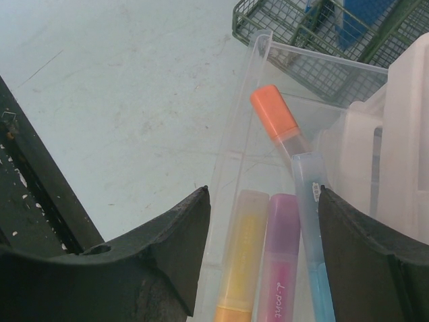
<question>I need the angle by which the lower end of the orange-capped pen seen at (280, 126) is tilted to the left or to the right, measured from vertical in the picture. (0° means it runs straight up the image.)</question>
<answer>29 degrees right</answer>
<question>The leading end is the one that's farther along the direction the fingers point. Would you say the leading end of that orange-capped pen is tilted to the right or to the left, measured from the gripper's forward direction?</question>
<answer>left</answer>
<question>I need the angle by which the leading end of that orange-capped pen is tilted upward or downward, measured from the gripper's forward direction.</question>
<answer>28 degrees up</answer>
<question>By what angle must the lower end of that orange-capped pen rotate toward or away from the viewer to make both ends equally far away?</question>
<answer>turn it 14 degrees away from the viewer</answer>
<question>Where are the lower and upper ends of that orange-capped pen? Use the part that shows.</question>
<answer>(301, 164) and (259, 87)</answer>
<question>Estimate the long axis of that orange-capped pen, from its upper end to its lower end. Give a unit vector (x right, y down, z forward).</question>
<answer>x=0.43, y=0.87, z=-0.24</answer>
